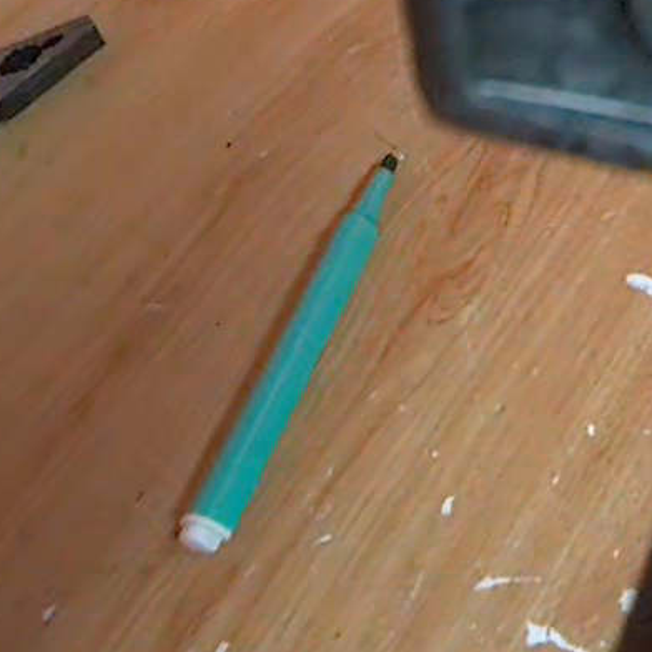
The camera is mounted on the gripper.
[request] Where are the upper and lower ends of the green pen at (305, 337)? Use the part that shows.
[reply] (397, 155) and (197, 552)
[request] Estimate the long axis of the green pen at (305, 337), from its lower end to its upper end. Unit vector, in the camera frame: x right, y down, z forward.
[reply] (0.40, -0.87, 0.30)
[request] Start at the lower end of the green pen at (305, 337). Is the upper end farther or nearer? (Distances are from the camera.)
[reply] Farther.
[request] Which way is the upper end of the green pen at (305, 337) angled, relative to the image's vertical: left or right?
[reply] Right.
